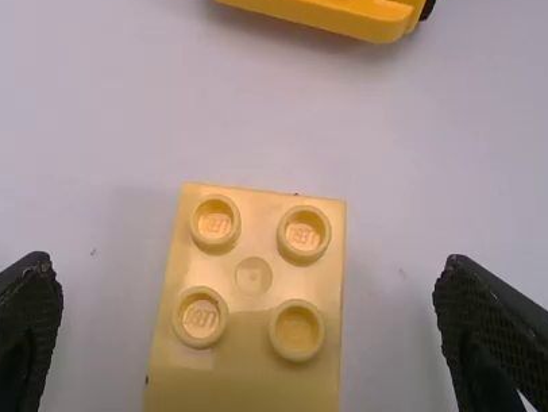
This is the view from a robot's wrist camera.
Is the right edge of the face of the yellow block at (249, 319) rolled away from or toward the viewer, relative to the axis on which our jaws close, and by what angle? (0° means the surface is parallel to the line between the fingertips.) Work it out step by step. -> Normal (right, down, forward): x=0.06, y=-0.28, z=-0.96
Line between the fingertips: x=1.00, y=-0.01, z=0.05
Result: 1 degree away.
